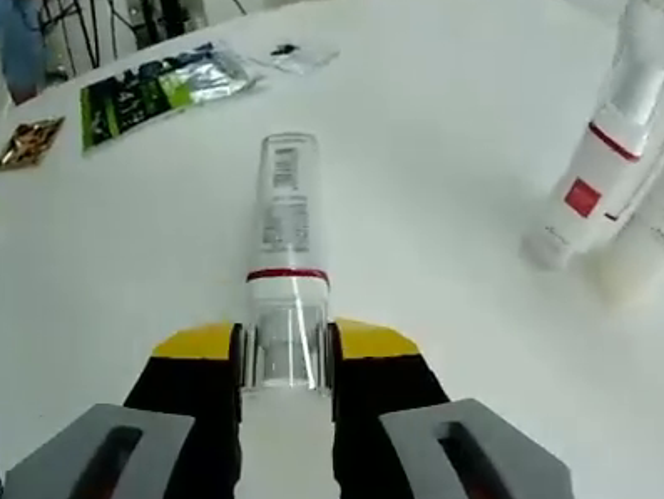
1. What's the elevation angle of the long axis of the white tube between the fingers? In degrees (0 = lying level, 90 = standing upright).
0°
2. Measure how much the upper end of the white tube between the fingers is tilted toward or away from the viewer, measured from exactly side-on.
away from the viewer by 37°
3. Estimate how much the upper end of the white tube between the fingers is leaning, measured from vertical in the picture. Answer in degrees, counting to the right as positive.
3
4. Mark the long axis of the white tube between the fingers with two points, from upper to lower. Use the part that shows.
[293, 134] and [280, 389]
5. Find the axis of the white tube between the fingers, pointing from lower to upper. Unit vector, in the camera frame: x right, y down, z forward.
(-0.04, -0.83, 0.56)
